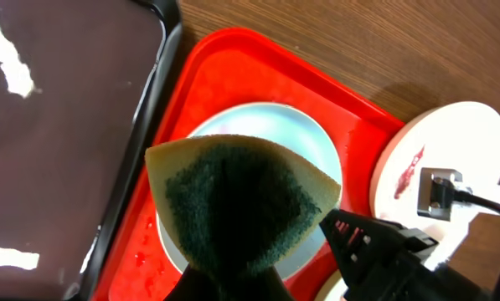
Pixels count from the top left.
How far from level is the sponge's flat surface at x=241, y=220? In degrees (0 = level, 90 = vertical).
36°.

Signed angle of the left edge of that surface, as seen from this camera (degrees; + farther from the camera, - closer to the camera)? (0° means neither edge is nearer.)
-1

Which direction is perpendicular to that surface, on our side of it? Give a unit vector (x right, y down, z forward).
x=0.04, y=-0.32, z=-0.95

